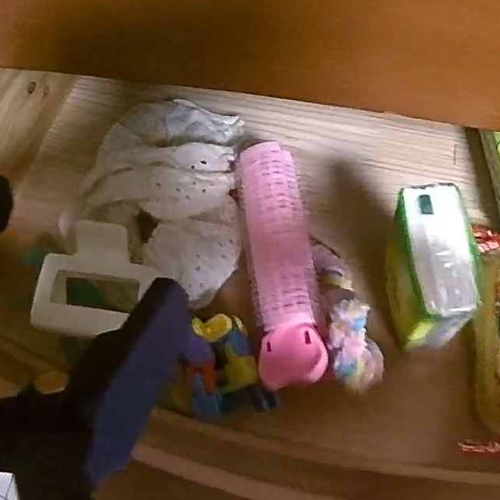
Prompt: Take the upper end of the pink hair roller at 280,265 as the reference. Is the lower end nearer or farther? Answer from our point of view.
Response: nearer

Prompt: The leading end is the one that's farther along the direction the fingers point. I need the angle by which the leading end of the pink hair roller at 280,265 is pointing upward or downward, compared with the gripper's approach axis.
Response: 41° up

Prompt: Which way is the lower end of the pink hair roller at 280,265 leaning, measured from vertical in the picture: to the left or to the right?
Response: right

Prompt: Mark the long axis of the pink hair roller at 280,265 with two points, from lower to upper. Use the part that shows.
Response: 300,388 and 263,142

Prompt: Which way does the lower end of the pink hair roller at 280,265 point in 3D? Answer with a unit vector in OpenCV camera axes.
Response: (0.10, 0.91, -0.41)

